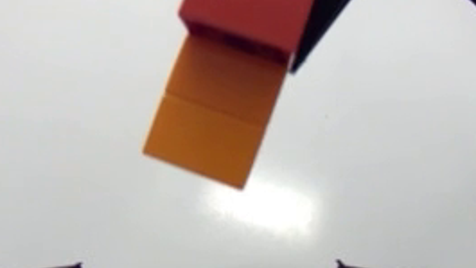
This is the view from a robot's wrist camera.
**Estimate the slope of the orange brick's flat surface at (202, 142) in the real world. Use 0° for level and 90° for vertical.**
44°.

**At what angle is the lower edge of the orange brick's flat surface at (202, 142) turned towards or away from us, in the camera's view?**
2° away.

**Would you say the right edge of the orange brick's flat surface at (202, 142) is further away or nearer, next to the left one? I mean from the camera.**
Nearer.

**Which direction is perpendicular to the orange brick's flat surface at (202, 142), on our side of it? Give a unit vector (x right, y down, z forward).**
[-0.08, 0.01, -1.00]

